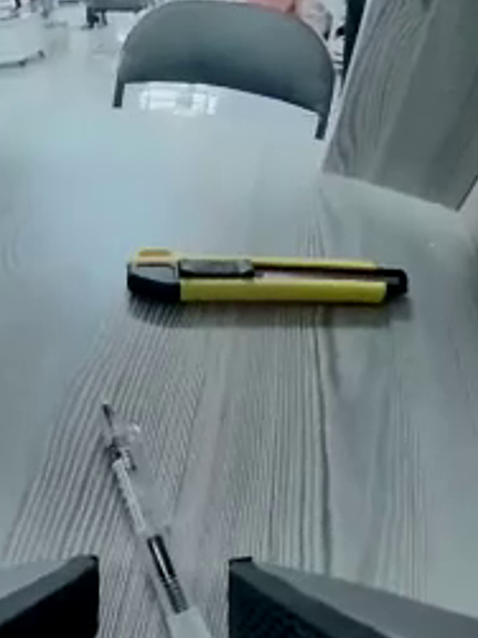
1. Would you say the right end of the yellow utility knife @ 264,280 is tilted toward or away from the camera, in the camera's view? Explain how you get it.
Ends: right 408,289; left 128,276
Axis, left to right (right, down, forward): (0.96, 0.02, 0.28)
Result: Away
